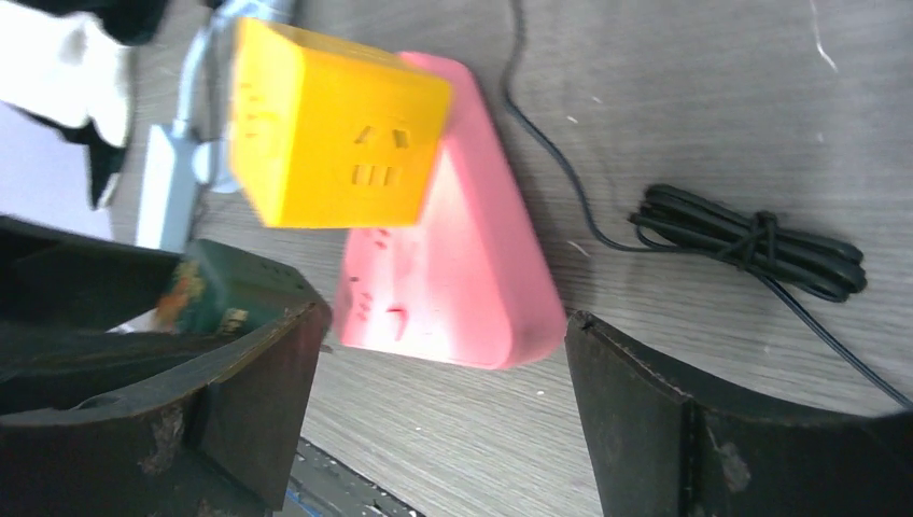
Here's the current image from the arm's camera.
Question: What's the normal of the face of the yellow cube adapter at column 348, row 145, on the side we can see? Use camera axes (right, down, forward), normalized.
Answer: [0.53, 0.50, -0.68]

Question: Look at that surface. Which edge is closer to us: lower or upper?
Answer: the upper edge

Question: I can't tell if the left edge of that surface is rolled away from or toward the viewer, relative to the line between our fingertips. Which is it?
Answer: toward the viewer

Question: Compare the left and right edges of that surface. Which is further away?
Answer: the right edge

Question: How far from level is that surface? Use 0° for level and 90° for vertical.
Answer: 75 degrees

